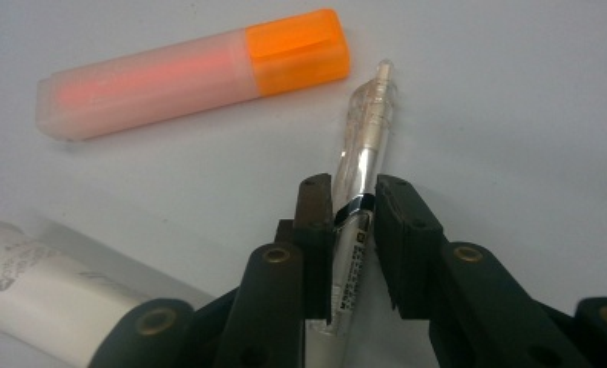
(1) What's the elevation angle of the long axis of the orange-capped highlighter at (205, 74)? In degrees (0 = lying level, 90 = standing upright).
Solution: 1 deg
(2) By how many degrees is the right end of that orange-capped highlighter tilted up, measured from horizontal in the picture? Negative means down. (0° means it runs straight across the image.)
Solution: 13
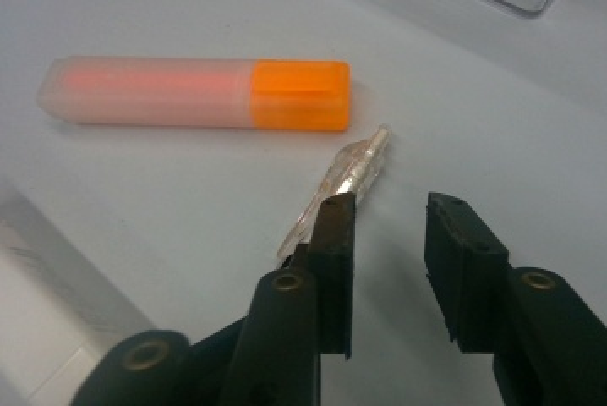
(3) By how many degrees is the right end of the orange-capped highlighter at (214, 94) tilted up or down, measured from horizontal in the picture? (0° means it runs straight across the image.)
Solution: 1 deg down
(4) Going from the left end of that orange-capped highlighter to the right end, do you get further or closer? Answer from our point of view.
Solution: Closer
